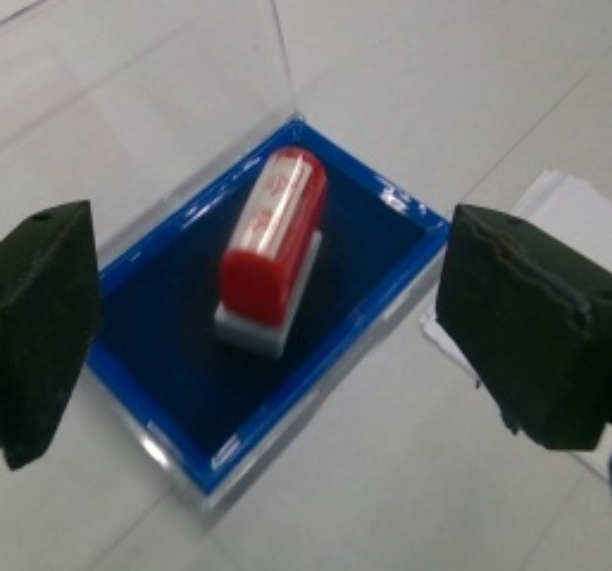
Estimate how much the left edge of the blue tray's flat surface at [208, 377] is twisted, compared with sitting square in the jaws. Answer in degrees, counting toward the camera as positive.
-1
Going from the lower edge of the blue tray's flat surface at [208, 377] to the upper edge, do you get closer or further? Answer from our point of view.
further
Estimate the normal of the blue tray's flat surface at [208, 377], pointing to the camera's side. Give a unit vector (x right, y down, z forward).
[0.11, -0.47, -0.88]
